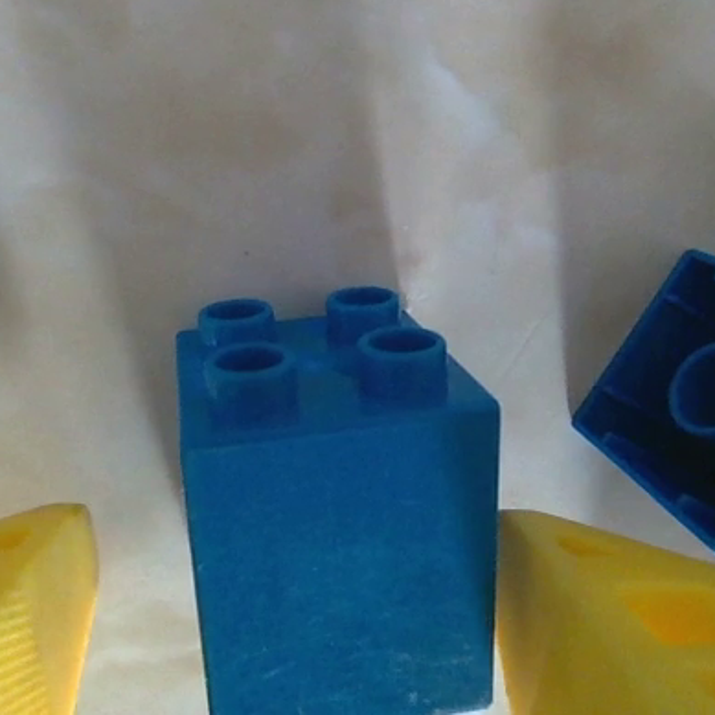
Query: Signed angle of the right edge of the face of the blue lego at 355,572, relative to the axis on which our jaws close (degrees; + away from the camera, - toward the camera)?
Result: 9
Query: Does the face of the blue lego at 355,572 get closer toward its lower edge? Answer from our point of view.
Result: No
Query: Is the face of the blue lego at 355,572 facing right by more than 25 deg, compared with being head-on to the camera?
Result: No
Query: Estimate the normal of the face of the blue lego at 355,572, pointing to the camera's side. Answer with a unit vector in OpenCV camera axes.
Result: x=0.24, y=0.34, z=-0.91
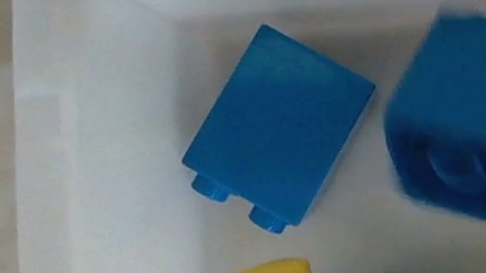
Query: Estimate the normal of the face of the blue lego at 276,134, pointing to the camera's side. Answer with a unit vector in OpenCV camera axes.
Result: x=-0.22, y=-0.01, z=-0.97
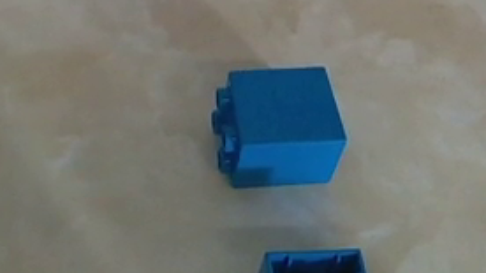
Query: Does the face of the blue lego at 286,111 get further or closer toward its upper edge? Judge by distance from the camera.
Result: Further
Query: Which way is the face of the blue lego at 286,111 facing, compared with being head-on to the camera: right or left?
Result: Right
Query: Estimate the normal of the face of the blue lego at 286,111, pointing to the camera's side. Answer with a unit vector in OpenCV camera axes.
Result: x=0.12, y=-0.48, z=-0.87
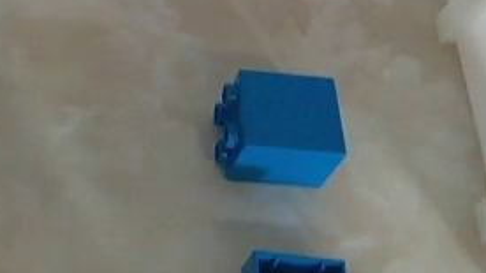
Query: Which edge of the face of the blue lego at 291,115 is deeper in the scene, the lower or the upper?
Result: Upper
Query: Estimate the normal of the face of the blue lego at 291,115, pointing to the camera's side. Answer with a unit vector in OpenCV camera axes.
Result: x=0.23, y=-0.40, z=-0.89
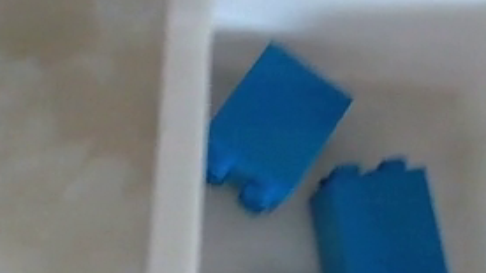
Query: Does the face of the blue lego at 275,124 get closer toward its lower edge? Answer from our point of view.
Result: Yes
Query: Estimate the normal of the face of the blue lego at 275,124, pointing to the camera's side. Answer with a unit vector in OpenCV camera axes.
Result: x=0.16, y=-0.26, z=-0.95
